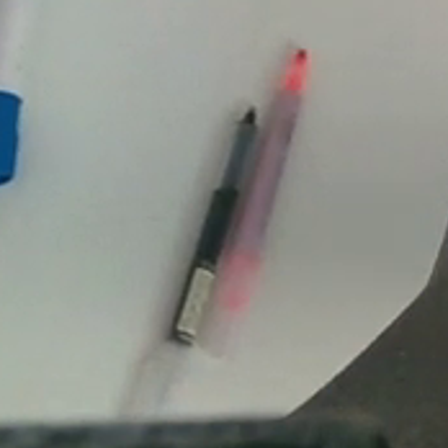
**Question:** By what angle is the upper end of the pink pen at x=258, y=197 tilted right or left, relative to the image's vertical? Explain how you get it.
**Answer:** Ends: upper x=301, y=49; lower x=214, y=352
Result: 16° right

